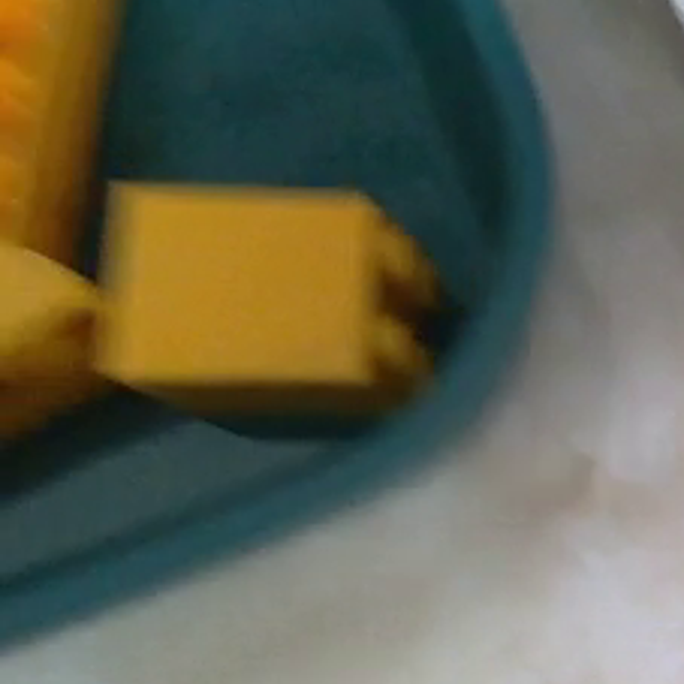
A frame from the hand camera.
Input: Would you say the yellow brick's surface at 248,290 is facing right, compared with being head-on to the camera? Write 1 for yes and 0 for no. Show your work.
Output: Normal (right, down, forward): x=-0.27, y=-0.24, z=-0.93
Result: 0
